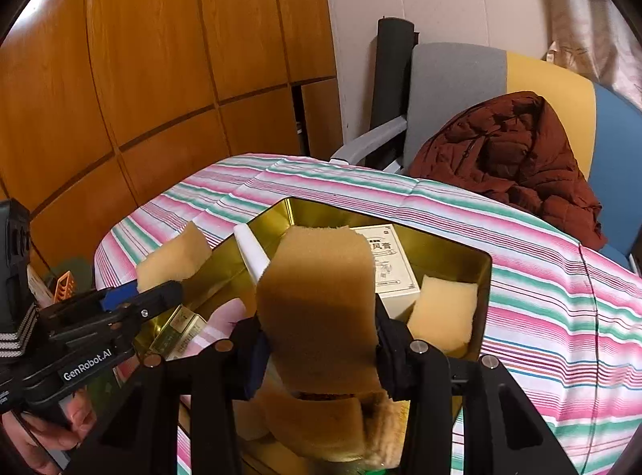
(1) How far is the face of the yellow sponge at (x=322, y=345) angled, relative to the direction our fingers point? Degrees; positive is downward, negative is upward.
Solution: 13
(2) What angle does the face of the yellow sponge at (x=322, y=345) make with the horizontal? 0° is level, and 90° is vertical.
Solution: 77°
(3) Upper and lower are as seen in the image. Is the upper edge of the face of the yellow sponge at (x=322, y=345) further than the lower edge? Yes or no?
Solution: No
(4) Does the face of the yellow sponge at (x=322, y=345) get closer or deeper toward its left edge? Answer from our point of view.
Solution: Deeper
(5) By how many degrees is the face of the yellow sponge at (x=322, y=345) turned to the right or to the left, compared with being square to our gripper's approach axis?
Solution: 10° left
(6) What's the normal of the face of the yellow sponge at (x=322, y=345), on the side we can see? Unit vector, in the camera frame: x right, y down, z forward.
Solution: x=-0.17, y=0.47, z=-0.87
